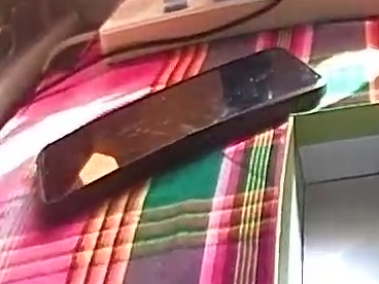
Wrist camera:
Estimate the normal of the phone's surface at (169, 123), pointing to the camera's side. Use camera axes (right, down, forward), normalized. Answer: [-0.27, -0.85, -0.46]
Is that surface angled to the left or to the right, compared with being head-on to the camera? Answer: left
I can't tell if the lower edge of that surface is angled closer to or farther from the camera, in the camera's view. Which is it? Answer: closer
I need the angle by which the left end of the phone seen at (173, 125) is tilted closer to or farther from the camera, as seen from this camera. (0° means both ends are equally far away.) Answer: 8 degrees closer
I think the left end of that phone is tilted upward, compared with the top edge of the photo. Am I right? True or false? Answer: false
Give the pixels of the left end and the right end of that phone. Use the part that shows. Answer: (34, 198) and (318, 65)
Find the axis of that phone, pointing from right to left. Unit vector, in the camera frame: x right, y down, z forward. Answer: [-0.92, 0.38, -0.14]
